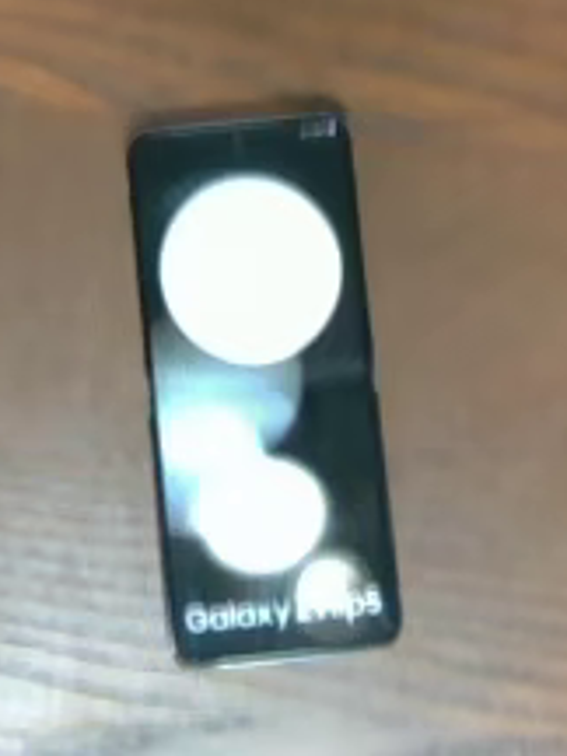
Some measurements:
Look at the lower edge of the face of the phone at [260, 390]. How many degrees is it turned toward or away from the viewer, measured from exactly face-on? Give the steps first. Normal (right, down, forward): x=0.07, y=0.11, z=-0.99
Result: 7° away from the viewer
